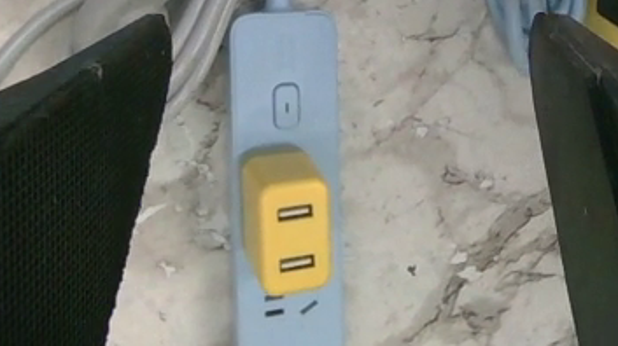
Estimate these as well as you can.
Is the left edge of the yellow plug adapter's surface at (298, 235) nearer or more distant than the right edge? Nearer
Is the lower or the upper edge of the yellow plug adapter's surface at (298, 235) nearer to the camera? Upper
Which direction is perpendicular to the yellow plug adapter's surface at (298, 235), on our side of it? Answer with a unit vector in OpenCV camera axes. (0.23, 0.30, -0.93)
